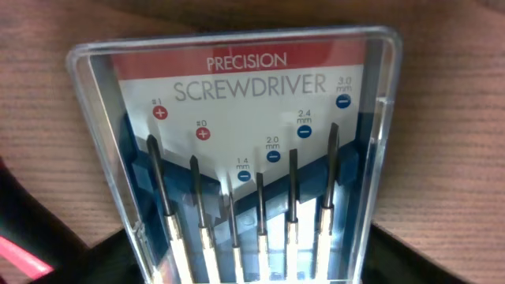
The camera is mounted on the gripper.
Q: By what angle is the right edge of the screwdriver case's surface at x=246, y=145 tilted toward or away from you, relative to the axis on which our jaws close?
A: 0 degrees
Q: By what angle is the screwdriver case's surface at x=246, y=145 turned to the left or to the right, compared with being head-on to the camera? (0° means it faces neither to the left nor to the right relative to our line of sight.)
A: 2 degrees to the left
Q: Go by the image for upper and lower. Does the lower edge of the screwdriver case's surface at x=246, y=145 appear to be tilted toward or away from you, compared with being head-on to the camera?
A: away from me
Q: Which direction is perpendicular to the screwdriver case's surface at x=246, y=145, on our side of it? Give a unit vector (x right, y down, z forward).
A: [-0.01, 0.34, -0.94]
